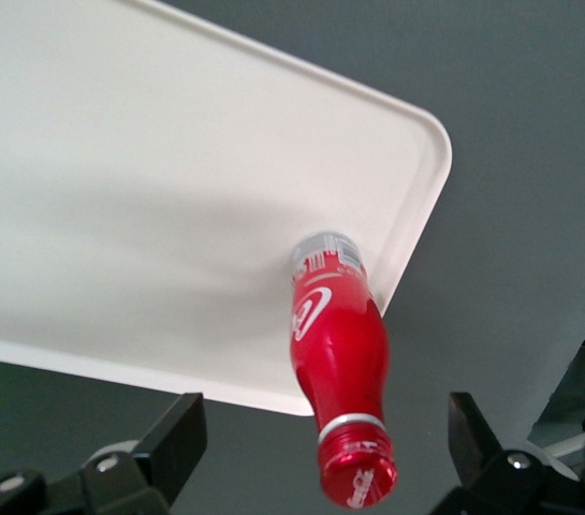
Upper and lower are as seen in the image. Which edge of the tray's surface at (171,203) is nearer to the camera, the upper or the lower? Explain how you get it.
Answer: Normal (right, down, forward): [0.02, 0.41, -0.91]
Result: The upper edge.
